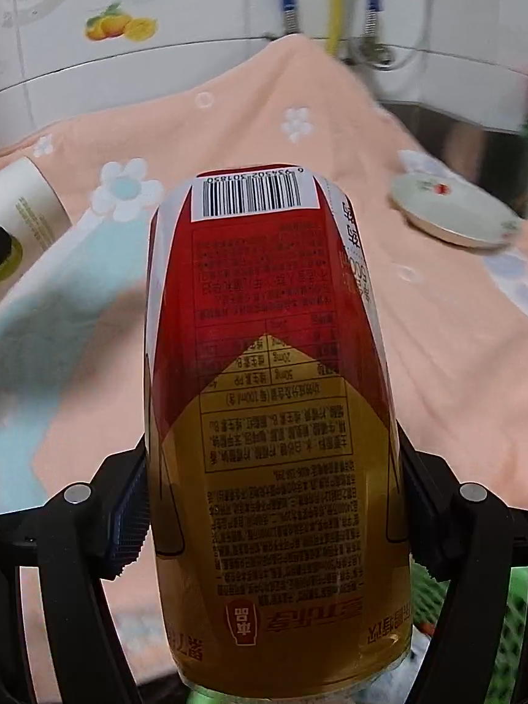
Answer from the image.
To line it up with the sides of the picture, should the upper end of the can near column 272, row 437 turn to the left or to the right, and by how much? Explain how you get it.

Ends: upper column 239, row 167; lower column 309, row 700
Result: turn it 8° to the right

